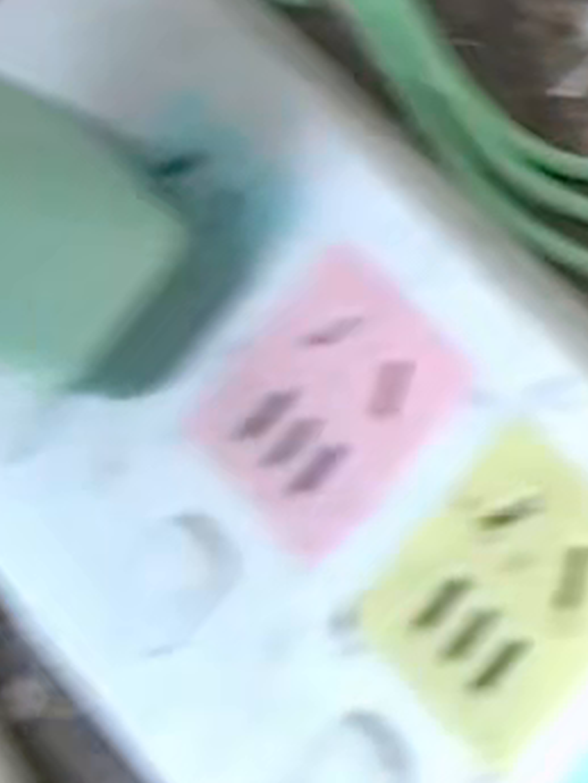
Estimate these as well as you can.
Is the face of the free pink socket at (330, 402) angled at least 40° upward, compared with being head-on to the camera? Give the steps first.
Normal (right, down, forward): [-0.63, -0.26, -0.74]
Result: Nope

